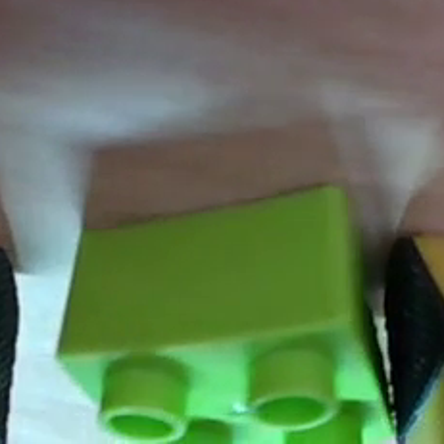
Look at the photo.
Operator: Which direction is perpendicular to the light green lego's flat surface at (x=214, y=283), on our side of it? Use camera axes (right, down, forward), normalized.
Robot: [-0.32, -0.56, -0.76]
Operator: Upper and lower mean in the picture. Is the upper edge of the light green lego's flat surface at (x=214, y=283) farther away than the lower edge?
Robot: yes
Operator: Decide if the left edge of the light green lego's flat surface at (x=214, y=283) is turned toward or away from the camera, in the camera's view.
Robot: away from the camera
